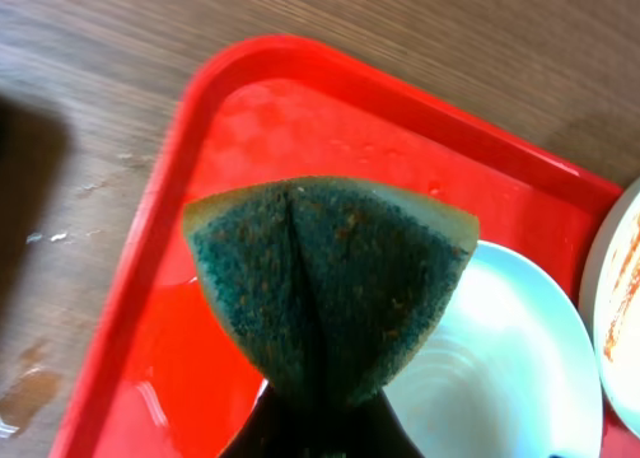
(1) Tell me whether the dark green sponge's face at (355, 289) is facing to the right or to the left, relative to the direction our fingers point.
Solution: Left
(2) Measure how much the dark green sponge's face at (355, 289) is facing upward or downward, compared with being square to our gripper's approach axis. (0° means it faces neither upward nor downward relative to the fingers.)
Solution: Up by 34°
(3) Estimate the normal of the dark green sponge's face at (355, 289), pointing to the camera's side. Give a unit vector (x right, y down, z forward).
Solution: [-0.16, -0.14, -0.98]
